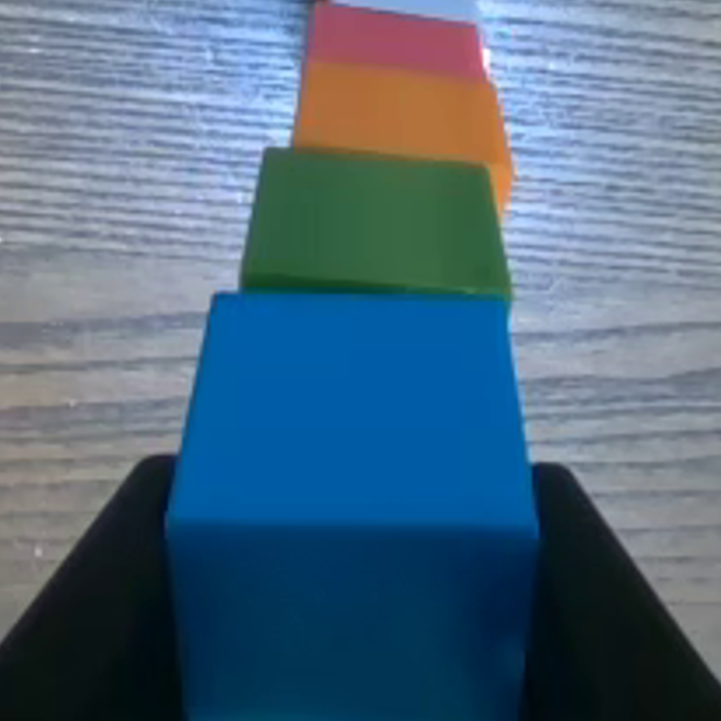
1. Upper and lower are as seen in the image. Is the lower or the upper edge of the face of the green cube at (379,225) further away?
Upper.
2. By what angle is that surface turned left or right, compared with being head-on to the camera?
5 degrees right.
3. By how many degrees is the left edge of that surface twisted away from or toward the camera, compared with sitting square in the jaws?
0 degrees.
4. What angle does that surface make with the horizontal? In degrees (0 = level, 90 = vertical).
88 degrees.
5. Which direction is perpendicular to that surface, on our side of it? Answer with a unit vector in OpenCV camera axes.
[0.03, -0.79, -0.61]
